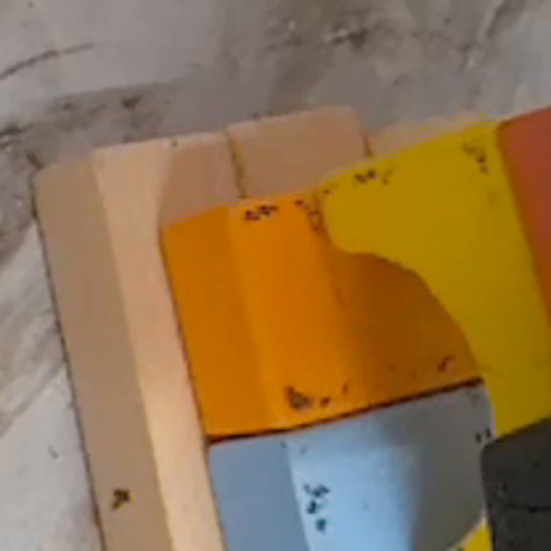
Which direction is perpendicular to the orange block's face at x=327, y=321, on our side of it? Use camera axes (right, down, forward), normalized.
x=0.29, y=-0.15, z=-0.94
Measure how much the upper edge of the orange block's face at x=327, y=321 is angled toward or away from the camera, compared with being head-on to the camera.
8 degrees away from the camera.
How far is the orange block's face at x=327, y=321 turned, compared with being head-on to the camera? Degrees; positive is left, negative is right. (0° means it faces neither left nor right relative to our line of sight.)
-19
